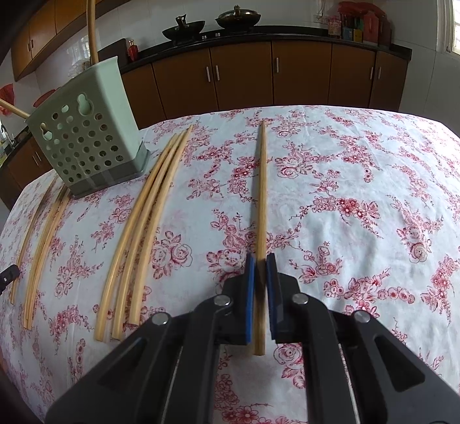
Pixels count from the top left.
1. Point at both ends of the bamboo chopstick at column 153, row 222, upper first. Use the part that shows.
column 191, row 125 and column 133, row 324
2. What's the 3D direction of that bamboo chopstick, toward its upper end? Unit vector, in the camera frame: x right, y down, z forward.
[0.03, -0.77, 0.64]
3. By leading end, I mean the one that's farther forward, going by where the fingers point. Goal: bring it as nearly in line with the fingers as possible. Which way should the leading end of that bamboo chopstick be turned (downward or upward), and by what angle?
turn it 36° downward
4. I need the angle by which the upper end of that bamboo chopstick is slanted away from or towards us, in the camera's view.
44° away from us
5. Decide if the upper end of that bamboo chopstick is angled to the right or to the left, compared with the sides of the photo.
to the right
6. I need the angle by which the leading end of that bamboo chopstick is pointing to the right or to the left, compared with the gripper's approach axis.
5° to the left
